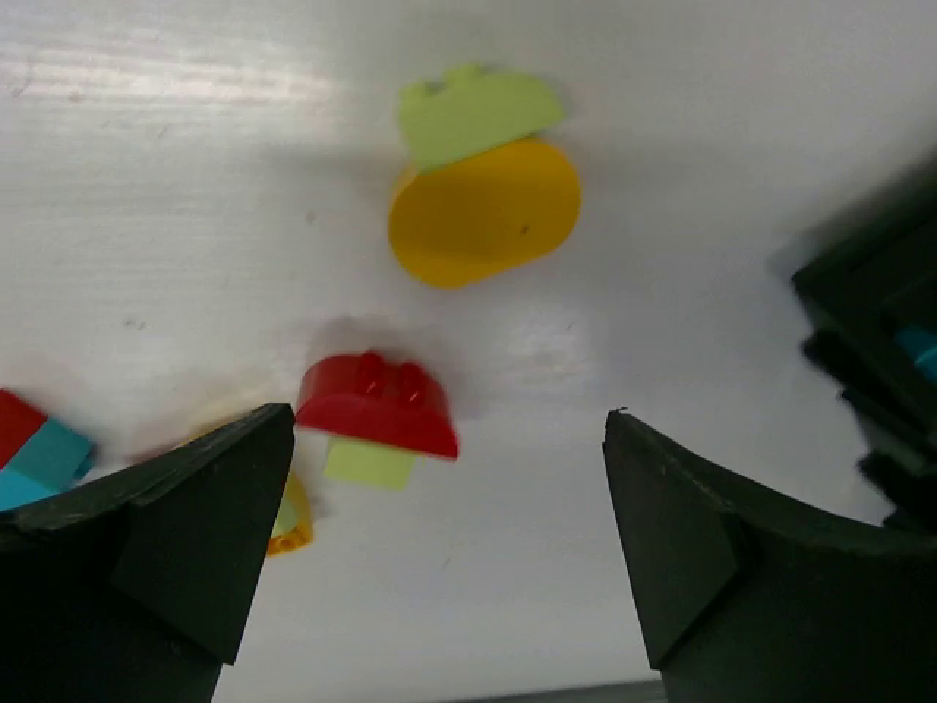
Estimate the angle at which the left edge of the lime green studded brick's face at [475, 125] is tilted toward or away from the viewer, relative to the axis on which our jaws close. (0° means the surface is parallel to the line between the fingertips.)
8 deg toward the viewer
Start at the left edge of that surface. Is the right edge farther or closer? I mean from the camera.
Farther
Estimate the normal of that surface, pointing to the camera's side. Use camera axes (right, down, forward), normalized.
(0.14, 0.40, -0.91)
